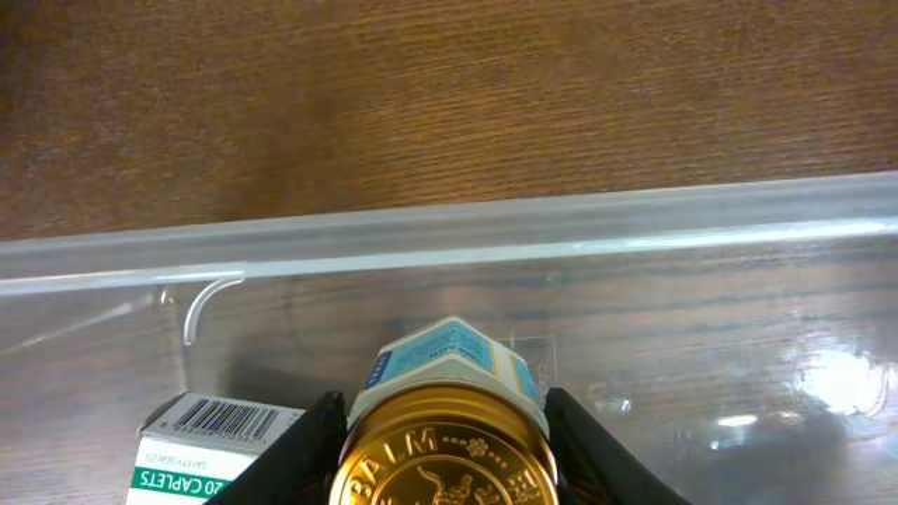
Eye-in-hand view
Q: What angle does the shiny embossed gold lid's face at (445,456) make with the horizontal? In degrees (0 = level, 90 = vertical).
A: 6 degrees.
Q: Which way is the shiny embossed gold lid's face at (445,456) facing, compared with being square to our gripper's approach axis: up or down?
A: Up.
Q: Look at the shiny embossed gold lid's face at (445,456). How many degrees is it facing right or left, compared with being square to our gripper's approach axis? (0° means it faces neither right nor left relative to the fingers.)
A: Left by 3 degrees.
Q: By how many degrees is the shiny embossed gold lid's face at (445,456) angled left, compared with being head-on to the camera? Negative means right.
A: 3
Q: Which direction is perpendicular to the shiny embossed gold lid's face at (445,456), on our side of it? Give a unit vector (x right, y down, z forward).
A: (-0.04, 0.00, -1.00)
